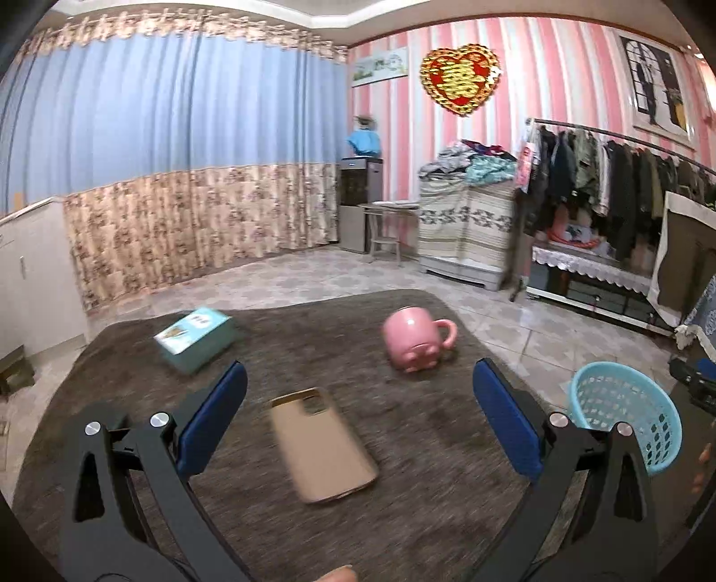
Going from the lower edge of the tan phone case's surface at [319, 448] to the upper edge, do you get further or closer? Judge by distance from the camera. further
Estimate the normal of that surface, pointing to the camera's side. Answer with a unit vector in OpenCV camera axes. x=-0.01, y=-0.92, z=-0.39
